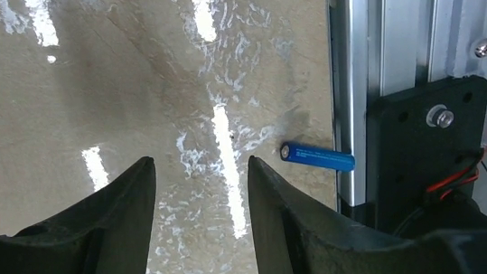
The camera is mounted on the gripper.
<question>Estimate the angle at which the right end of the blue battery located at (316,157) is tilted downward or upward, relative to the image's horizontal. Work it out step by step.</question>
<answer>Ends: right (354,164); left (280,150)
Result: downward by 11°</answer>
